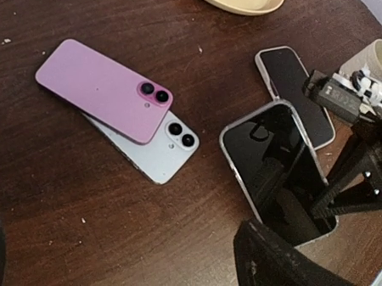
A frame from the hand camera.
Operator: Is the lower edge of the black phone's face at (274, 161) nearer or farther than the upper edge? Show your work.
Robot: Normal (right, down, forward): (-0.31, 0.36, -0.88)
Result: farther
